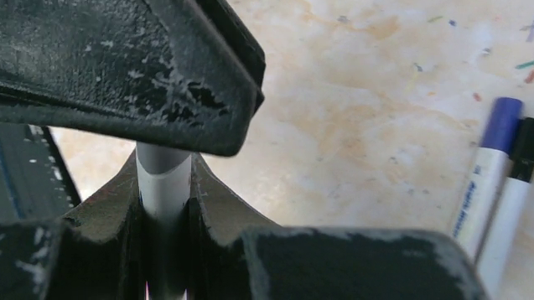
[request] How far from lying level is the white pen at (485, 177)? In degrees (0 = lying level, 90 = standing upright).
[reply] 0°
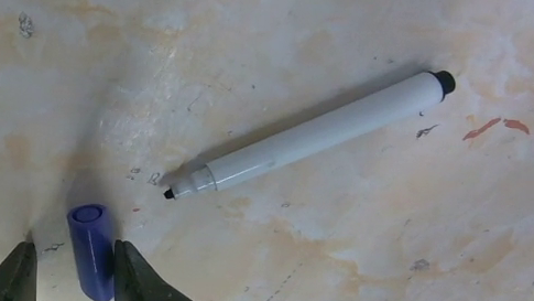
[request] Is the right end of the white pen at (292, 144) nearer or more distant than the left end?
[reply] more distant
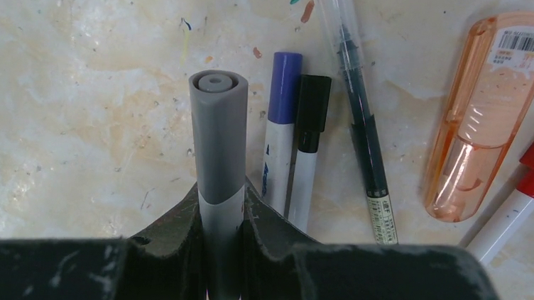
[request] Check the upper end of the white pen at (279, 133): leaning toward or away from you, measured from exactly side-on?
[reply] toward me
